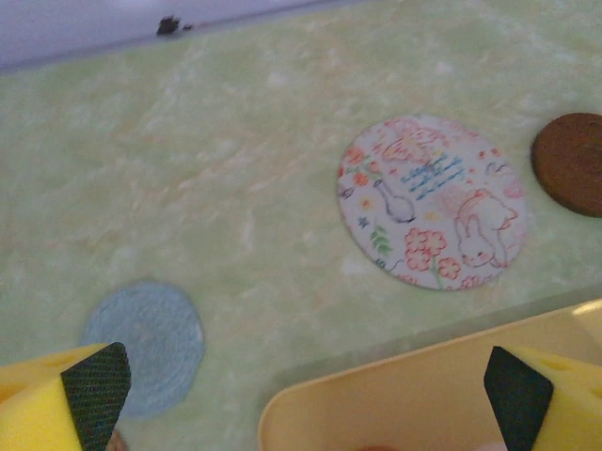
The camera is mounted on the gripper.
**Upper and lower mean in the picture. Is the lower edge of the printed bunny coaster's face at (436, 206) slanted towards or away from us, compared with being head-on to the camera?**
towards us

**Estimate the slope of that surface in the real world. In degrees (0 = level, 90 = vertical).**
0°

